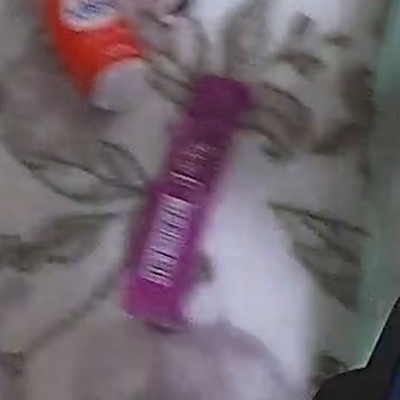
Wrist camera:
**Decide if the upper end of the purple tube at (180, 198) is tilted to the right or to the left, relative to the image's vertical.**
right

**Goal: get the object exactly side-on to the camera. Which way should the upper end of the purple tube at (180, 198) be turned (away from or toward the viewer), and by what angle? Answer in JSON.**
{"turn": "toward", "degrees": 9}

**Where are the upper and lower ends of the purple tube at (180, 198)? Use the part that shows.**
(222, 74) and (147, 324)

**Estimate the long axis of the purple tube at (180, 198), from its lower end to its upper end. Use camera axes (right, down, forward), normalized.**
x=0.30, y=-0.94, z=0.15

